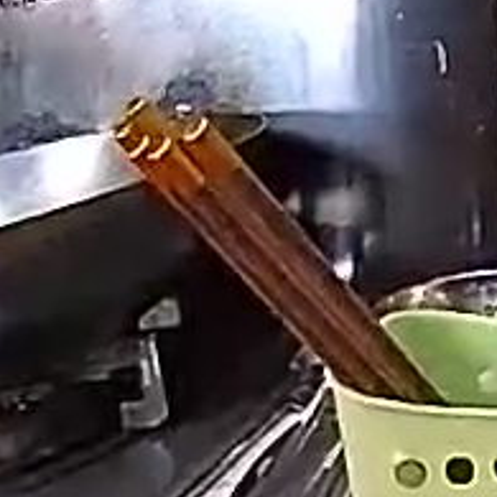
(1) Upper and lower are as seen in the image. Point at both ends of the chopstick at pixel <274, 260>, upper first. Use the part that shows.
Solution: <134, 101> and <417, 420>
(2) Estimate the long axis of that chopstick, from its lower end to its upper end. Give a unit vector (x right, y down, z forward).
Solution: x=-0.60, y=-0.66, z=-0.44
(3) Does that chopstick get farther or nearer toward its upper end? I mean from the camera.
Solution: Nearer.
